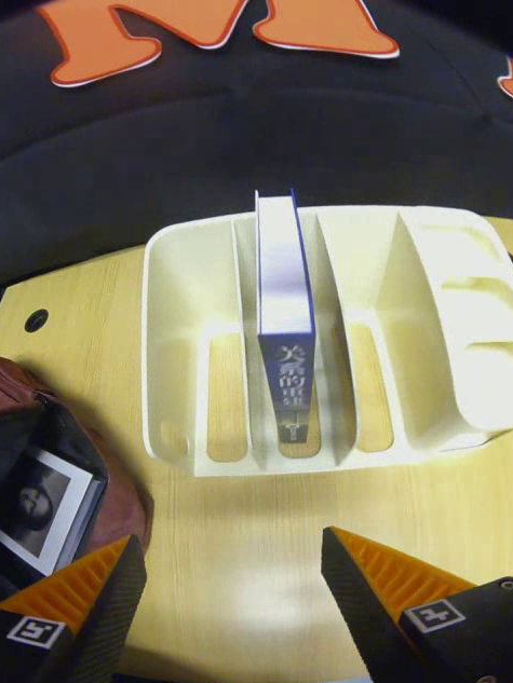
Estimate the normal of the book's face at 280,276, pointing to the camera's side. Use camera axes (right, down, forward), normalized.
x=-0.15, y=-0.56, z=-0.81
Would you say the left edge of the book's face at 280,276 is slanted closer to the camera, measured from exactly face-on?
Nope.
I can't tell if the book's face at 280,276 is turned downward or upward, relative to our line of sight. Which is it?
Up.
